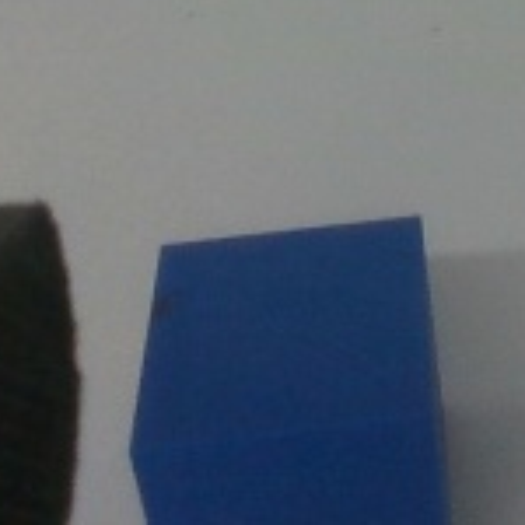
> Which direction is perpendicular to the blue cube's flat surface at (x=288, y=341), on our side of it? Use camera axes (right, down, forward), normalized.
x=-0.14, y=-0.74, z=-0.66
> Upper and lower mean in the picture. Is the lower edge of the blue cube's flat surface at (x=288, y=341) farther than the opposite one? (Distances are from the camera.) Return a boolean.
false
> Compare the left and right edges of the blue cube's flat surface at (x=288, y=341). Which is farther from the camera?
left
